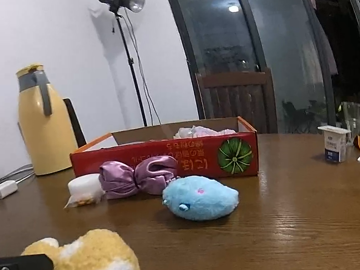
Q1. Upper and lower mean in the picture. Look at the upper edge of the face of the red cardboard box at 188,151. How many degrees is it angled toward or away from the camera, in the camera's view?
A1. Toward the camera by 17 degrees

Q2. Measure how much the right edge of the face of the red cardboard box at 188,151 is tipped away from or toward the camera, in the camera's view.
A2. Toward the camera by 3 degrees

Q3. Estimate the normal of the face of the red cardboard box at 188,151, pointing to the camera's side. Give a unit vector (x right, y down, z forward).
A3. [-0.08, 0.23, -0.97]

